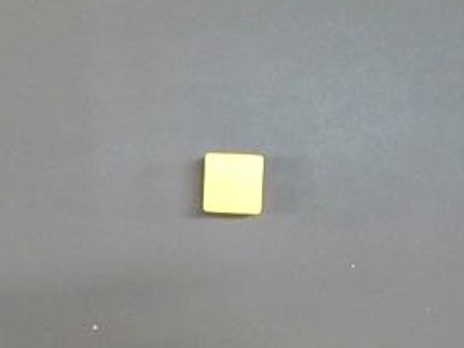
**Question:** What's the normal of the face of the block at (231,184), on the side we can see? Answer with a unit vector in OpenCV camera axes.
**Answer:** [-0.03, -0.07, -1.00]

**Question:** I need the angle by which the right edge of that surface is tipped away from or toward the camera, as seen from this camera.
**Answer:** Toward by 2°

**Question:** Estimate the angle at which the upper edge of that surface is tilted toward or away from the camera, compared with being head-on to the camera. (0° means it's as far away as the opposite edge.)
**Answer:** Away by 3°

